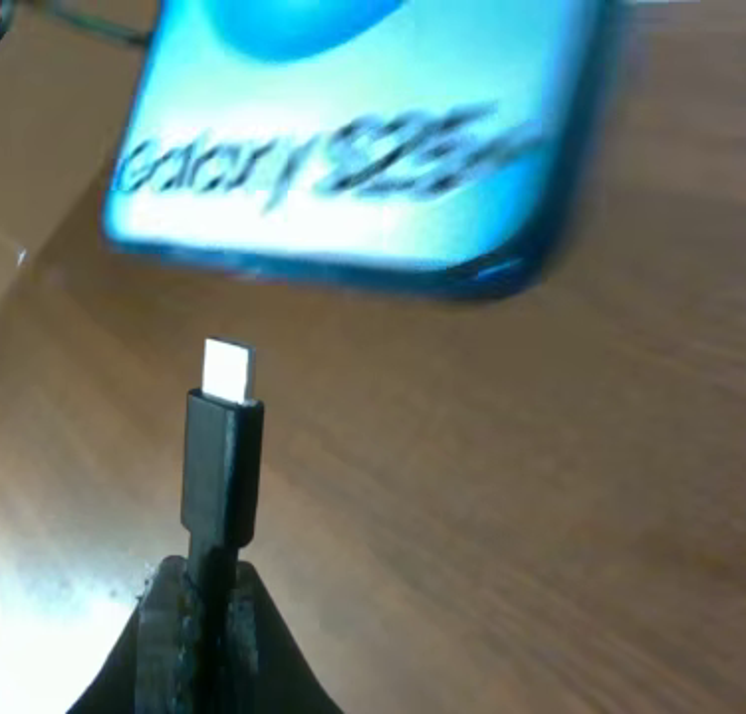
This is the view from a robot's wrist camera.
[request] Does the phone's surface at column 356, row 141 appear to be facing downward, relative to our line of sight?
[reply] no
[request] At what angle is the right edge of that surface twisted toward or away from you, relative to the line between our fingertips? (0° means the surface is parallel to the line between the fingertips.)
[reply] 44° toward
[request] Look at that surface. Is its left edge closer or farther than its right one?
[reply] farther
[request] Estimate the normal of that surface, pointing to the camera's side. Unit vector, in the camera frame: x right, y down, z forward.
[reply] x=-0.52, y=-0.21, z=-0.83
